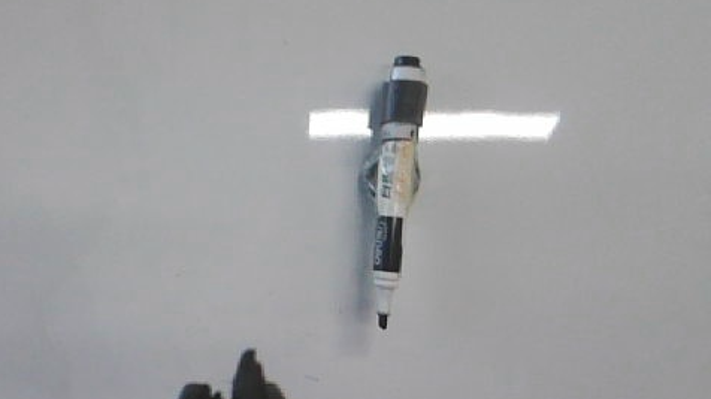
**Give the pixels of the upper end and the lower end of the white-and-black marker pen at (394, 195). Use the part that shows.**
(408, 55) and (380, 327)

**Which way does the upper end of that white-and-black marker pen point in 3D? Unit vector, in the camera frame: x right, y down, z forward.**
(0.08, -1.00, 0.00)

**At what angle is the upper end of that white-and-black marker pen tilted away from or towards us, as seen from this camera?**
0°

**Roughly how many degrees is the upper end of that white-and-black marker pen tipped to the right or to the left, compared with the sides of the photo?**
6° to the right

